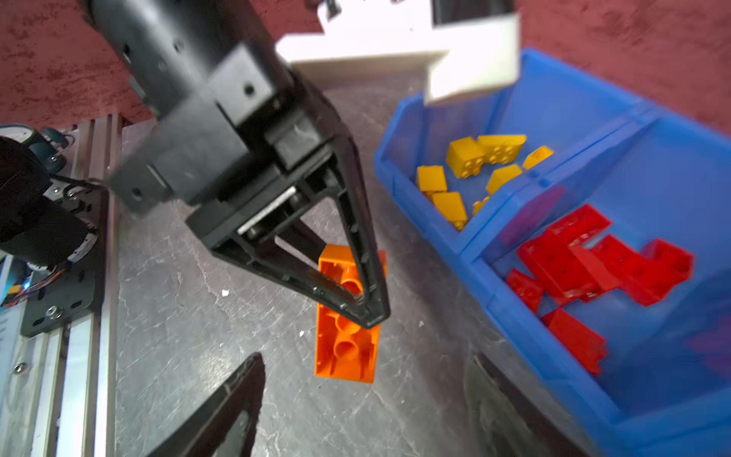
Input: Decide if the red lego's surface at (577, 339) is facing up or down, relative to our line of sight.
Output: up
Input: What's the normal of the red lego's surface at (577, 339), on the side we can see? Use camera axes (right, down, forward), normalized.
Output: [-0.05, -0.58, -0.81]
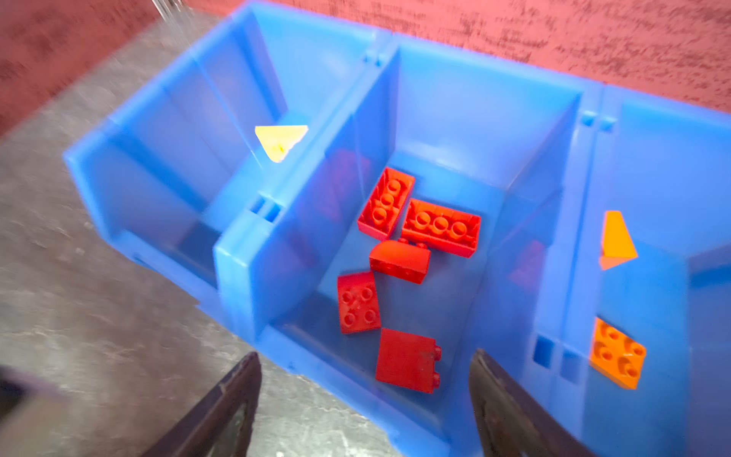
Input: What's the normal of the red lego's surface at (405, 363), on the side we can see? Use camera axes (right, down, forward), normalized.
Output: [-0.07, -0.42, -0.90]
